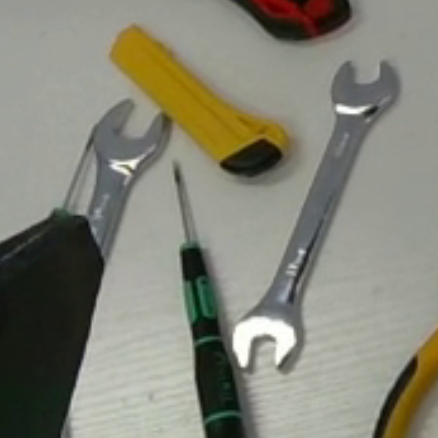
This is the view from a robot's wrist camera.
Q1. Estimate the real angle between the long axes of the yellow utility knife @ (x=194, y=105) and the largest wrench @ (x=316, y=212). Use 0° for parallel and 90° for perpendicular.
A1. 65 degrees

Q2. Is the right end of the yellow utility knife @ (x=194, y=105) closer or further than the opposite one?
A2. closer

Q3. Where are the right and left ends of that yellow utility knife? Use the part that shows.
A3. (x=270, y=172) and (x=116, y=37)

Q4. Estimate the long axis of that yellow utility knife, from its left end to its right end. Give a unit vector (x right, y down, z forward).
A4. (0.59, 0.57, -0.58)

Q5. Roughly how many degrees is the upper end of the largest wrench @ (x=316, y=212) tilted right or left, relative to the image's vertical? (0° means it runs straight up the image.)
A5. right by 21 degrees

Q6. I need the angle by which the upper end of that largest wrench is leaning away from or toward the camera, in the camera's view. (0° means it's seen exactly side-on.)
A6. away from the camera by 17 degrees

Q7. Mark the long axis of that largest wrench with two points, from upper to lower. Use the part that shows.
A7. (x=376, y=58) and (x=255, y=372)

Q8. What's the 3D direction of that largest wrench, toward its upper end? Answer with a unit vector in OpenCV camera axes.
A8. (0.37, -0.89, 0.25)

